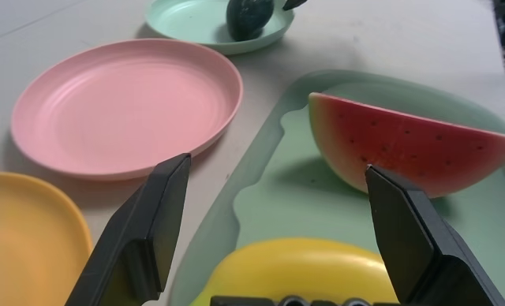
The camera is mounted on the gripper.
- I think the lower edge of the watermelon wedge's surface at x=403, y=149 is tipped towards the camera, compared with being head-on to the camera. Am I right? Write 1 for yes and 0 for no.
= 0
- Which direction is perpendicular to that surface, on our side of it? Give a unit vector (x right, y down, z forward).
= x=-0.29, y=0.39, z=-0.87
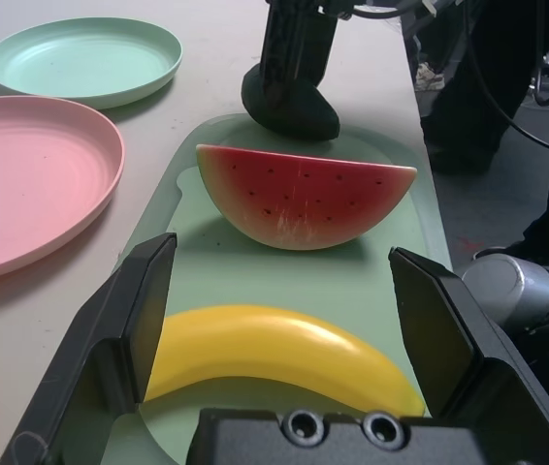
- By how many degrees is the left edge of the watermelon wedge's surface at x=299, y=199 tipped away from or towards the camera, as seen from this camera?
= towards the camera by 4 degrees
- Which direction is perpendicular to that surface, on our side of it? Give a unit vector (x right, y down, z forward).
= x=0.00, y=0.44, z=-0.90
